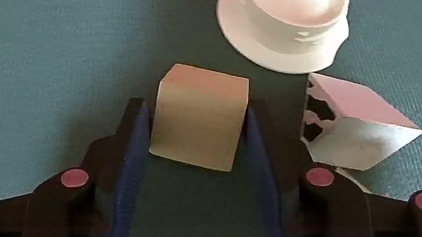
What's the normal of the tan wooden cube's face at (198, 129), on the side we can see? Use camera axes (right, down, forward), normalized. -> (-0.12, 0.50, -0.86)
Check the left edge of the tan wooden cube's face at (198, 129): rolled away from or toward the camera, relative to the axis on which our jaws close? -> Away from the camera
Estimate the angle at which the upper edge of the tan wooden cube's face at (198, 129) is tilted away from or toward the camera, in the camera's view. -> Toward the camera by 32 degrees
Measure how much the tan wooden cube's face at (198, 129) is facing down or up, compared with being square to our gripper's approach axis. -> Up by 2 degrees
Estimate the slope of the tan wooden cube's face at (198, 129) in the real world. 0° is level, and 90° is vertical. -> 56 degrees
